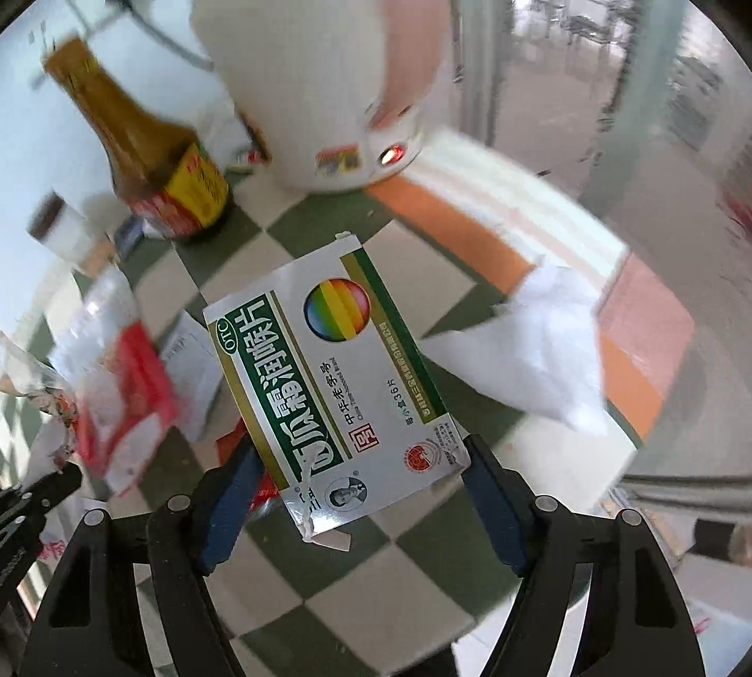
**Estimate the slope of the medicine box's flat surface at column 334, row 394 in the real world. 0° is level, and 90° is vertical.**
13°

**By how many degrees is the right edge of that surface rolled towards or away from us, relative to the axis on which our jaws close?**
1° towards us

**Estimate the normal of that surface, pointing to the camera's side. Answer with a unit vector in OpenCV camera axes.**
[0.03, -0.20, -0.98]

